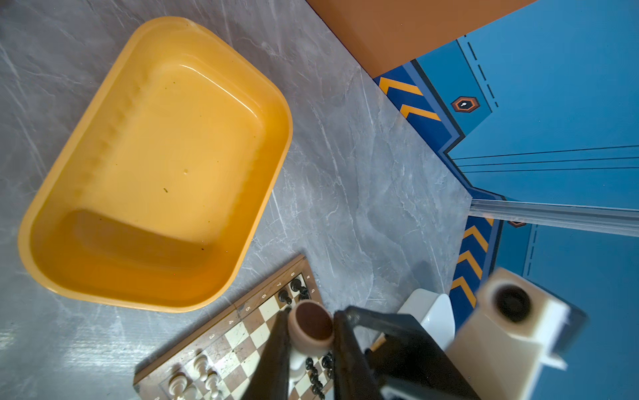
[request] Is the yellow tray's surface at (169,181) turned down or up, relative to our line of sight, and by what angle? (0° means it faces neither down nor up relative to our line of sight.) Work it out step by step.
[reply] Normal (right, down, forward): x=0.59, y=0.07, z=-0.81
Result: 1° down
